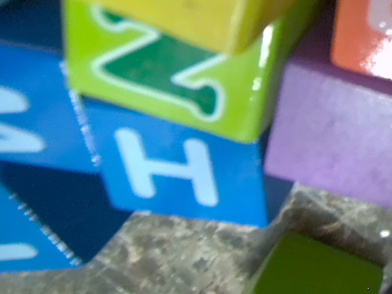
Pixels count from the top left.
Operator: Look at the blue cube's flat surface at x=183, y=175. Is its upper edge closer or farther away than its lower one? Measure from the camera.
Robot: closer
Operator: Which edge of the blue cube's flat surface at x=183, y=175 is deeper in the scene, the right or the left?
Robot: left
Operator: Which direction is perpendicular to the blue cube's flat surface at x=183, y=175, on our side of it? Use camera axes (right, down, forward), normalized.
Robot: (-0.51, 0.70, -0.49)
